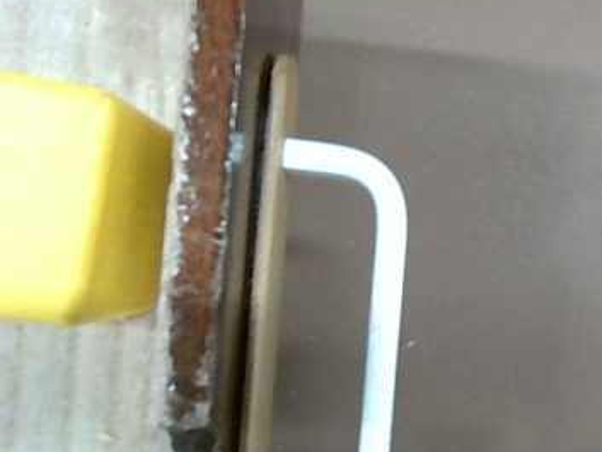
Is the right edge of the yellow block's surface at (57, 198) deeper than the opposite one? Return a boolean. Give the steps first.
Normal (right, down, forward): (-0.11, -0.07, -0.99)
Result: False
